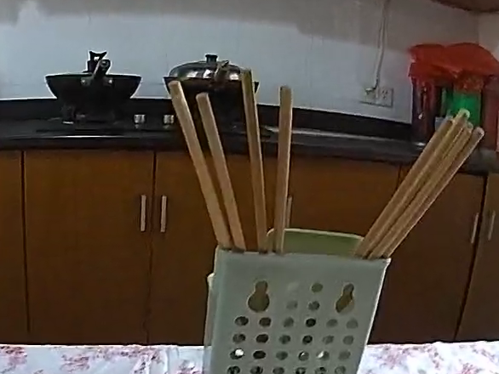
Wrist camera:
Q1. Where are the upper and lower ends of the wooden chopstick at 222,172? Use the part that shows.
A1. 201,93 and 240,251

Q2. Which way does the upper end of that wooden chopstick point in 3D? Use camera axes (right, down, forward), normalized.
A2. [-0.16, -0.82, -0.55]

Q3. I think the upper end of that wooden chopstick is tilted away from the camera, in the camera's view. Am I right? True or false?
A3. false

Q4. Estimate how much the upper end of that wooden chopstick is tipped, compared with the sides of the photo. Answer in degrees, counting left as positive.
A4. 14

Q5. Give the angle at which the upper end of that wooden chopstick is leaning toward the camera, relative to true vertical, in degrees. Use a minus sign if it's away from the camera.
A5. 25

